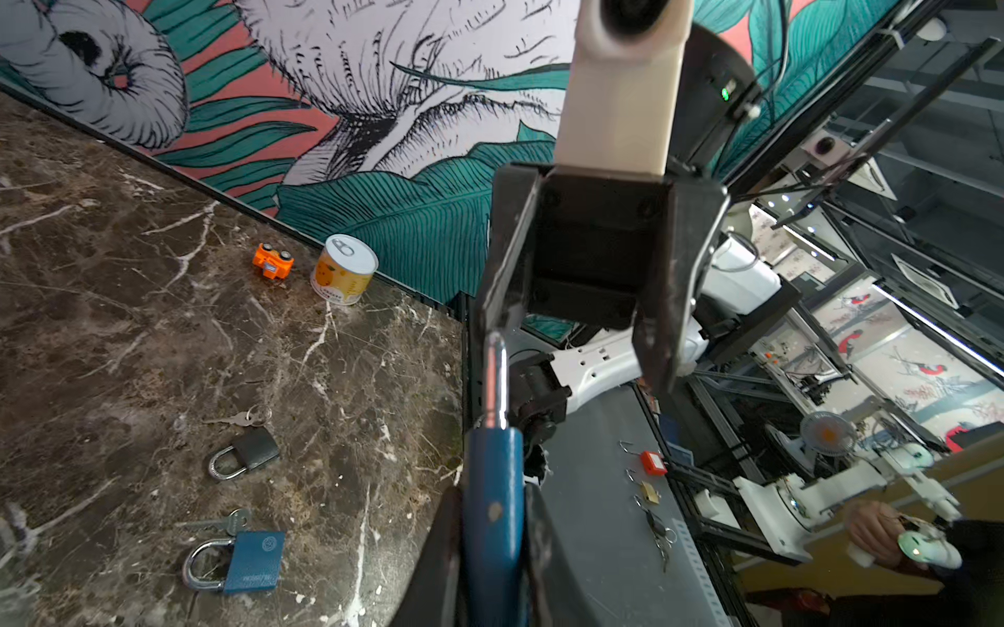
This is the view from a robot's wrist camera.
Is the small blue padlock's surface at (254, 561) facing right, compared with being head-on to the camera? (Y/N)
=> Y
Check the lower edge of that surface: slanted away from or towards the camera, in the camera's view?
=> Towards the camera
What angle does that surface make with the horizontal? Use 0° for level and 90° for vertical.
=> 2°
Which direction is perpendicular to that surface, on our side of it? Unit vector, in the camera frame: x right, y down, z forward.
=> x=0.57, y=-0.65, z=-0.50
